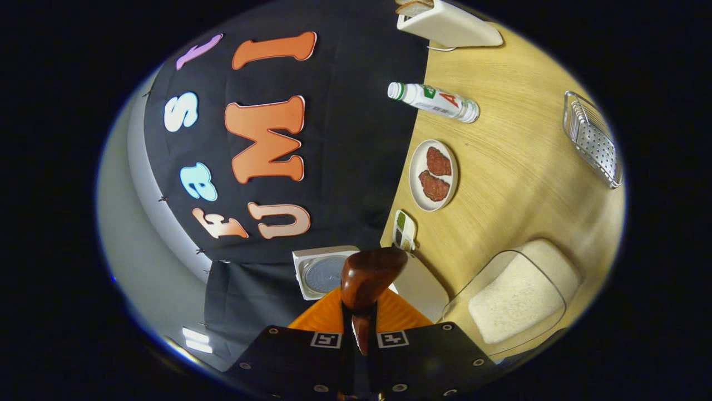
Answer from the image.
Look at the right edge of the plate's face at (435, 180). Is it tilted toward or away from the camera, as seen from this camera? Toward.
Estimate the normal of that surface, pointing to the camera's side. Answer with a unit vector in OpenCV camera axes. [-0.97, 0.04, -0.23]
